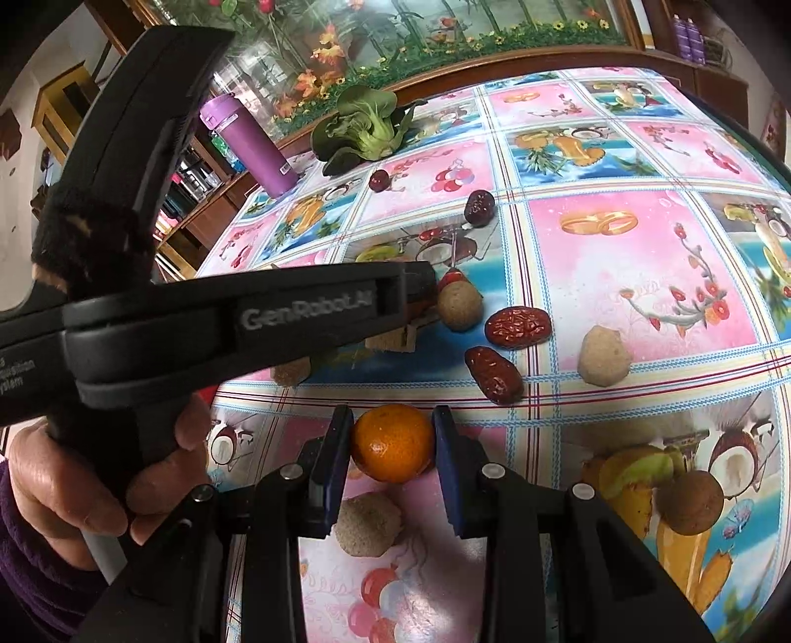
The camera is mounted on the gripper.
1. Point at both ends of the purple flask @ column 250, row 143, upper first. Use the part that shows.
column 212, row 97 and column 288, row 190
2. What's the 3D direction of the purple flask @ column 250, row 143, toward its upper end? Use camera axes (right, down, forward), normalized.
[-0.43, -0.55, -0.72]
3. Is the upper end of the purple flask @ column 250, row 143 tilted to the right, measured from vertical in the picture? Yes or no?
no
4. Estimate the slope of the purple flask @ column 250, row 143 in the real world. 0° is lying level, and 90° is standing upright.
89 degrees
